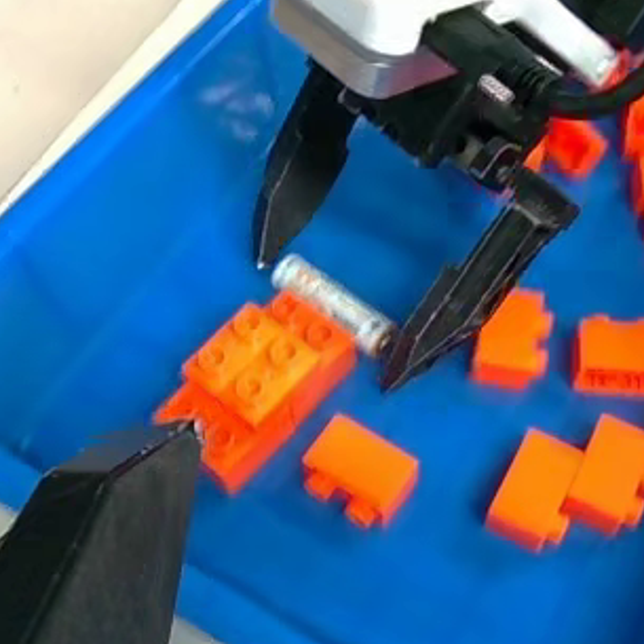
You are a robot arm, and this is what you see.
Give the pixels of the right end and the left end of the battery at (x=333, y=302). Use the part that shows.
(x=388, y=341) and (x=278, y=262)
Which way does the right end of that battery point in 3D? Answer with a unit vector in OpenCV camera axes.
[0.75, 0.55, -0.38]
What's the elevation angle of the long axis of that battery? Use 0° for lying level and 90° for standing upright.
2 degrees
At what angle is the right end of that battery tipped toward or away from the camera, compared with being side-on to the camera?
22 degrees toward
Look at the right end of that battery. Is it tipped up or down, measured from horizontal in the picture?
down
